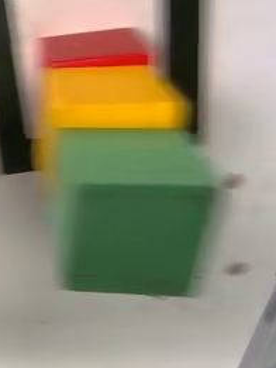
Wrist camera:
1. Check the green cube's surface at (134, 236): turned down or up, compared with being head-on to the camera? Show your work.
Normal (right, down, forward): (0.19, 0.44, -0.88)
Result: Down
